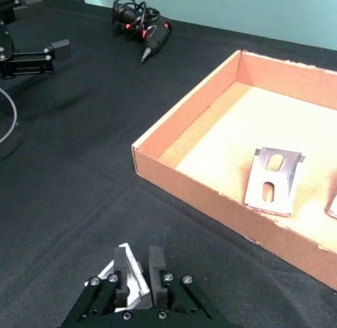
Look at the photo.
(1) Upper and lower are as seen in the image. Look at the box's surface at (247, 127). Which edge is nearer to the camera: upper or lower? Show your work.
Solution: Normal (right, down, forward): x=0.01, y=-0.66, z=-0.75
Result: Lower.
